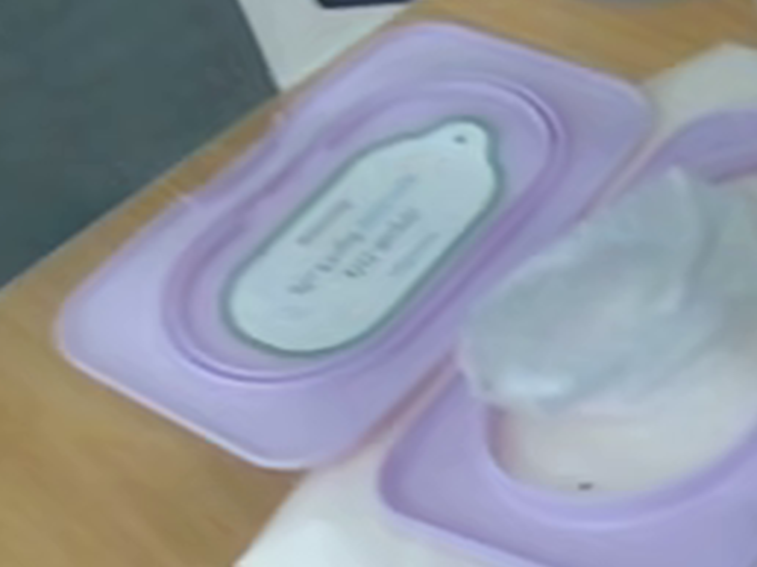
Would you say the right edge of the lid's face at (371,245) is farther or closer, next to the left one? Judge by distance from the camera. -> Closer
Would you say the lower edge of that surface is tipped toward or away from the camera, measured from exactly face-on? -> Toward
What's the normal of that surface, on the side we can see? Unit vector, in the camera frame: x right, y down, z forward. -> [-0.29, -0.71, -0.64]
